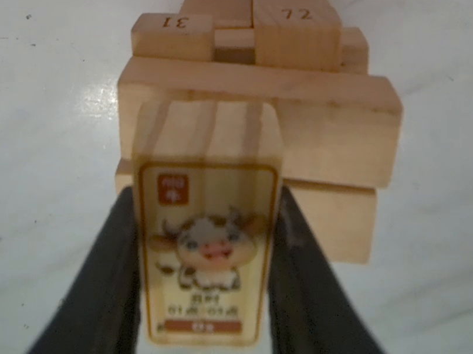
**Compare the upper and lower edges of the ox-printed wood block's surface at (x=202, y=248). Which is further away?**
Lower.

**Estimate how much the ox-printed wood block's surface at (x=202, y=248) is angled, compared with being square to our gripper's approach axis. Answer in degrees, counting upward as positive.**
4

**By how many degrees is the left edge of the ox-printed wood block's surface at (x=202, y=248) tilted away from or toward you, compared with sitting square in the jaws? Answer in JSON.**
{"direction": "away", "degrees": 2}

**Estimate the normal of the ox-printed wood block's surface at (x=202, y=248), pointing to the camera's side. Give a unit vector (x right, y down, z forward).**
x=0.05, y=0.73, z=-0.68

